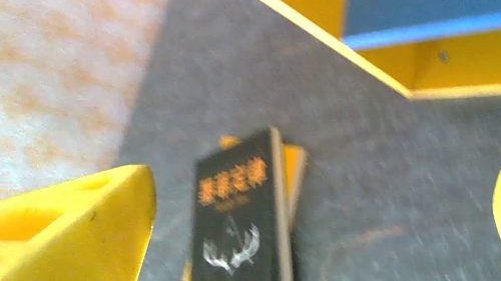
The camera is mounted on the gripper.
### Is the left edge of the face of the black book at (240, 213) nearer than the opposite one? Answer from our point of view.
No.

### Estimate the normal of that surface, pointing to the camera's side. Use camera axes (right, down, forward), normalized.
[-0.71, -0.20, -0.67]

